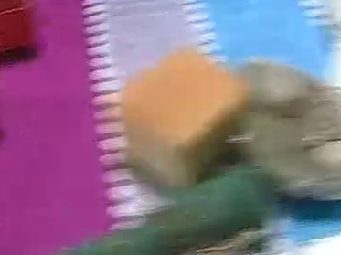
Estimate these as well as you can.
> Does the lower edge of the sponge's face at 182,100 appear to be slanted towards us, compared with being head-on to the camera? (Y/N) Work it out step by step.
Normal (right, down, forward): x=-0.04, y=-0.66, z=-0.75
Result: Y
